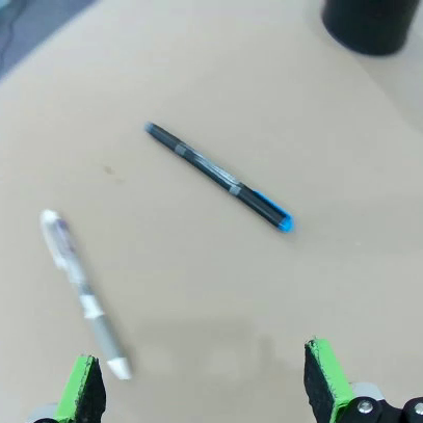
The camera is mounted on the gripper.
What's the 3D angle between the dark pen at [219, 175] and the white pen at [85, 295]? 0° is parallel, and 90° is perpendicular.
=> 20°.
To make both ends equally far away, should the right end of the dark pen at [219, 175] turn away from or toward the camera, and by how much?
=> Turn it 17° away from the camera.
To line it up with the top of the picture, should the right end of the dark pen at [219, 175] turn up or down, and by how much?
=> Turn it 35° up.
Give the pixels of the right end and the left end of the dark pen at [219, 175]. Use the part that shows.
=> [291, 228] and [146, 125]
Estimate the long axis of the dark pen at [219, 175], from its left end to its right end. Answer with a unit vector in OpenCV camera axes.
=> x=0.78, y=0.58, z=-0.24
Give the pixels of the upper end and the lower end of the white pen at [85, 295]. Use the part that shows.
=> [45, 209] and [128, 379]
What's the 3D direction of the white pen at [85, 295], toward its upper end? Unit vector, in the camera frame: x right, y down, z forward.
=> x=-0.51, y=-0.81, z=0.30
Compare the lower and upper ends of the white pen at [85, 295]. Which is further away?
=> Upper.
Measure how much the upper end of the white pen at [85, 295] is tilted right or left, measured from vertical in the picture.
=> 26° left.
